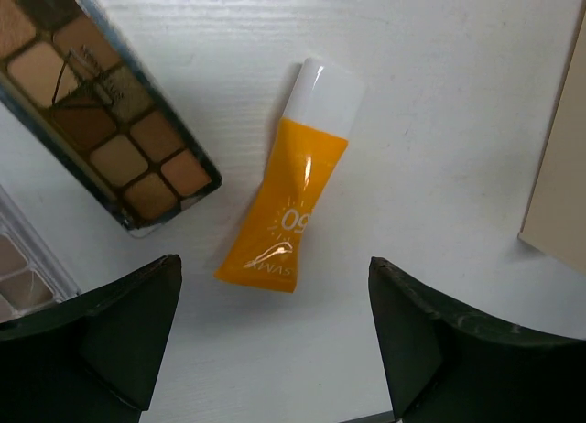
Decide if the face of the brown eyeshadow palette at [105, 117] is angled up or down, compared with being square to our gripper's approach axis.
up
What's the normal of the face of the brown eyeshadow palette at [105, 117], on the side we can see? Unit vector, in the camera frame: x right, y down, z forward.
x=0.26, y=0.39, z=-0.88
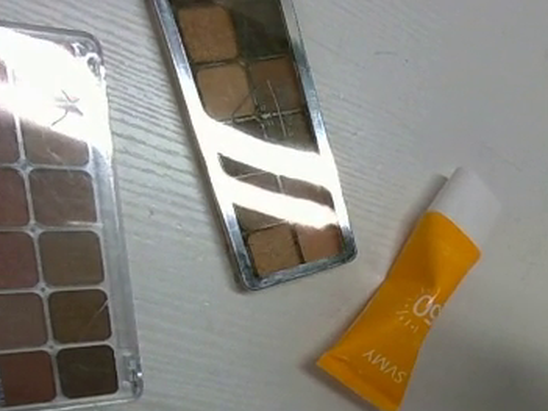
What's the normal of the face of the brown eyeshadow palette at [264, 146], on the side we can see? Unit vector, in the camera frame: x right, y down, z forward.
x=0.27, y=-0.08, z=-0.96
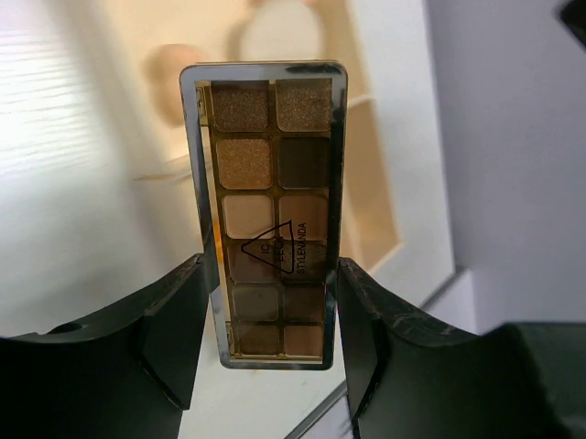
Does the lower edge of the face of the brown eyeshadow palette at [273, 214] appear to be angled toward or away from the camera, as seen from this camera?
away from the camera
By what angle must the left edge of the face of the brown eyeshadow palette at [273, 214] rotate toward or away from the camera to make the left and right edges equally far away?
turn it 4 deg toward the camera
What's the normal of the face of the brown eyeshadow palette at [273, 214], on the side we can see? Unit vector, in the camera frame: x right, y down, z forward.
x=-0.02, y=0.43, z=-0.90
